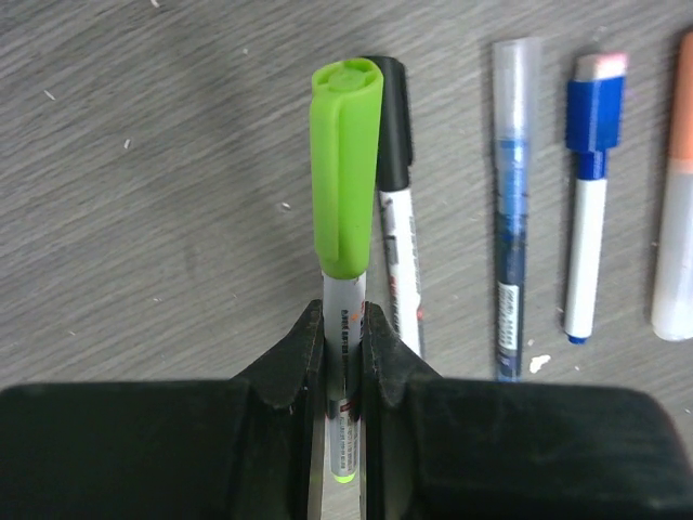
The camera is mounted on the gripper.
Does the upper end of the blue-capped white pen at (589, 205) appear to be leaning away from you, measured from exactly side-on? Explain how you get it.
Ends: upper (598, 53); lower (579, 344)
Axis, lower to upper (right, down, forward): (-0.19, -0.88, -0.43)
Result: nope
